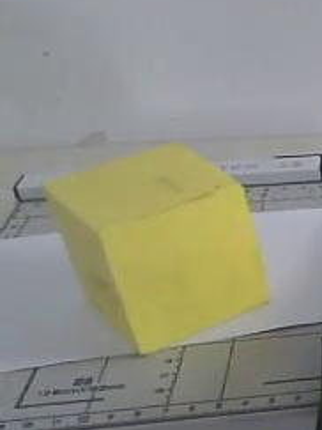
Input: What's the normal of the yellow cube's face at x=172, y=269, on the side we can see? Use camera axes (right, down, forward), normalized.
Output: x=0.37, y=0.35, z=-0.86
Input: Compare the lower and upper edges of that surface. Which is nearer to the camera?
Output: The upper edge.
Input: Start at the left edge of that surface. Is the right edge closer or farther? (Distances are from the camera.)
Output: Farther.
